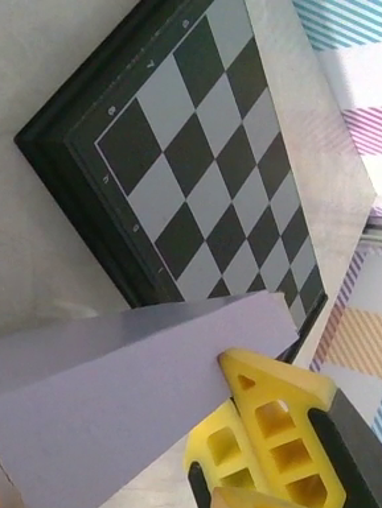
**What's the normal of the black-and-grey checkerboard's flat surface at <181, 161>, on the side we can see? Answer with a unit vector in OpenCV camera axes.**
[0.80, 0.16, -0.58]

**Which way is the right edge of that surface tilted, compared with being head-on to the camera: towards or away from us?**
away

